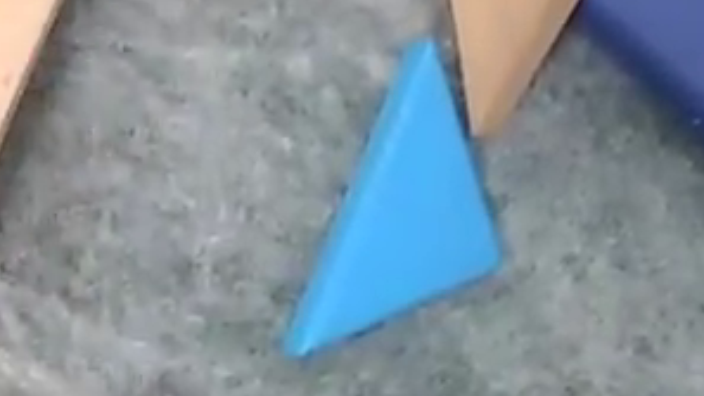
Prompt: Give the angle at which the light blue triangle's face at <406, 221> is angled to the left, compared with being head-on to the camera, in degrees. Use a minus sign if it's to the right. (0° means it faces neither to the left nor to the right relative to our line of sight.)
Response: -21

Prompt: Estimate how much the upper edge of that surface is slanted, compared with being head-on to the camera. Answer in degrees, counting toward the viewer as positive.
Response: -2

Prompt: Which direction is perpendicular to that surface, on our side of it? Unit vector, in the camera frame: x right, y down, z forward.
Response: [0.32, -0.06, -0.95]

